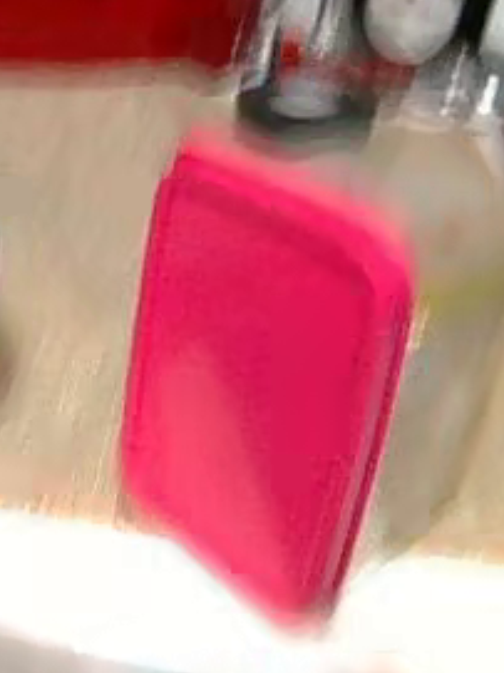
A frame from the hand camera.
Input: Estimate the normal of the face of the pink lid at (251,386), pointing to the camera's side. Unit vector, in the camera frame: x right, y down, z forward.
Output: x=-0.66, y=0.26, z=-0.70
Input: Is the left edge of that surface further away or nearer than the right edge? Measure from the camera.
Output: further away
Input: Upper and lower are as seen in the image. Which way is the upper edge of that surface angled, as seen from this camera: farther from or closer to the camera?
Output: closer
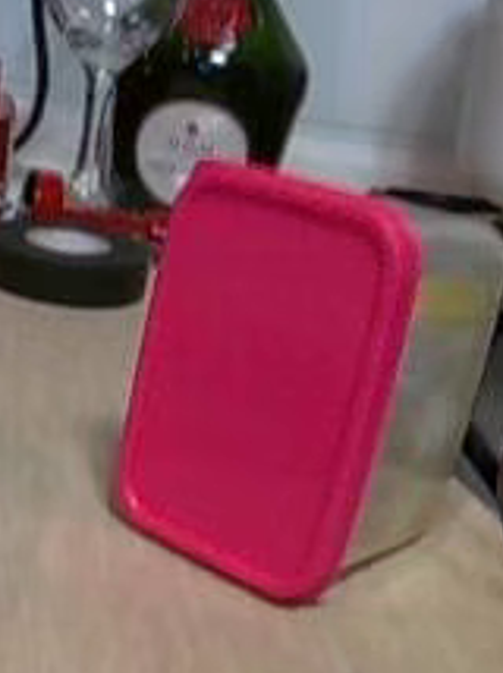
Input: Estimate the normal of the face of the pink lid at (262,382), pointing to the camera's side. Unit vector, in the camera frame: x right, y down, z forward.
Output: x=-0.53, y=0.04, z=-0.85
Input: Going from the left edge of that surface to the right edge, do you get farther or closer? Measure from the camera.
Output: closer
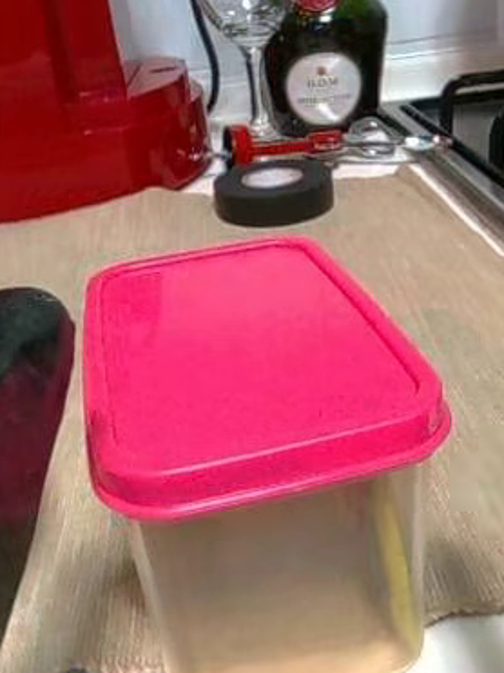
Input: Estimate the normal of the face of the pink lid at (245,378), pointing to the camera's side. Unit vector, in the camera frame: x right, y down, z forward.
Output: x=-0.11, y=-0.86, z=-0.50
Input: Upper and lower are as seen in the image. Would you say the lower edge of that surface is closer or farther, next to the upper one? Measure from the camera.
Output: closer
